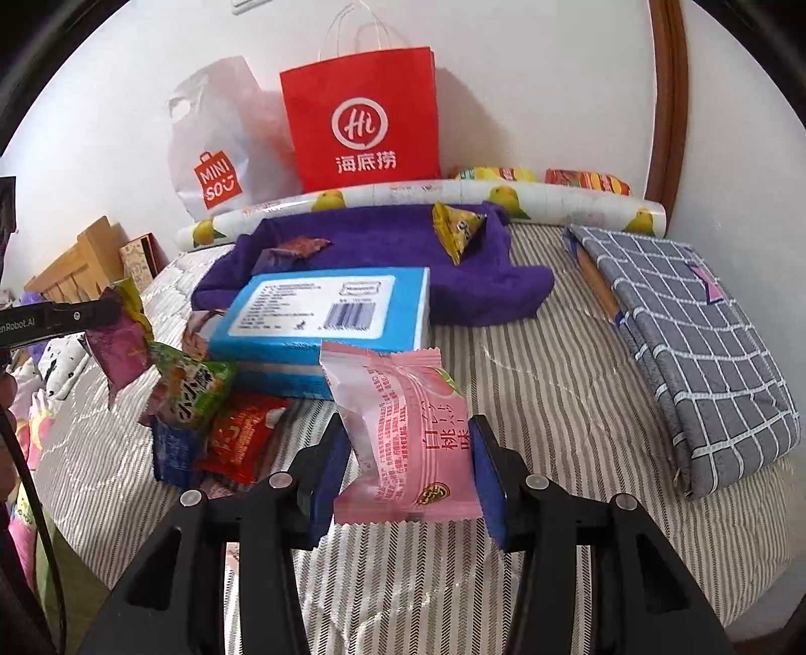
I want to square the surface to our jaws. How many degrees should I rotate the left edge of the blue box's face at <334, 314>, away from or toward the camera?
turn it toward the camera by 5°
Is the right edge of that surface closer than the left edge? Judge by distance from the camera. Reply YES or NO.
YES
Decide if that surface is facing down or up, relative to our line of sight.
up
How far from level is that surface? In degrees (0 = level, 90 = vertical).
2°
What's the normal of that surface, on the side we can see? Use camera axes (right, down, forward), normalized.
(-0.09, -0.71, -0.69)
